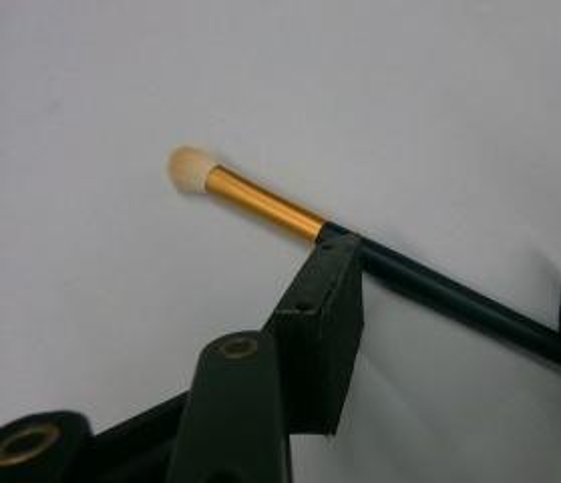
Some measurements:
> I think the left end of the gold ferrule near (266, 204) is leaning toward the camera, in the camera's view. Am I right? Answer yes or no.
no
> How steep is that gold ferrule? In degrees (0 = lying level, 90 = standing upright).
0°
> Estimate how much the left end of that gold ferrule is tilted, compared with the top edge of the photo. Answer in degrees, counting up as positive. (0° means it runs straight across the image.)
26
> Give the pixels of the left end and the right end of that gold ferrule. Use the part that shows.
(207, 176) and (320, 231)
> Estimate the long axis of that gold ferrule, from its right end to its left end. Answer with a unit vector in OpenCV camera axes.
(-0.79, -0.42, 0.44)
